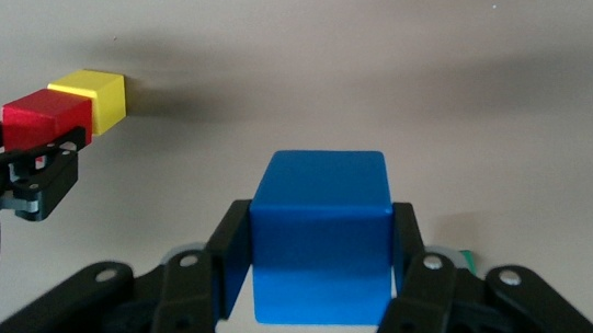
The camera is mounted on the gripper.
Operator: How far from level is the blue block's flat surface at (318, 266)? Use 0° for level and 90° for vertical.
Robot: 10°
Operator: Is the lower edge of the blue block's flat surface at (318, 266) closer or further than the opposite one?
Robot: Further
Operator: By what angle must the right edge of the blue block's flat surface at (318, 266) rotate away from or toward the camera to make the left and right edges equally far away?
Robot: Turn it 6° away from the camera
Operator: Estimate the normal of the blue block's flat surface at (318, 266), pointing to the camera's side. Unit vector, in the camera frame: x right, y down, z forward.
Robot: [-0.14, 0.37, -0.92]
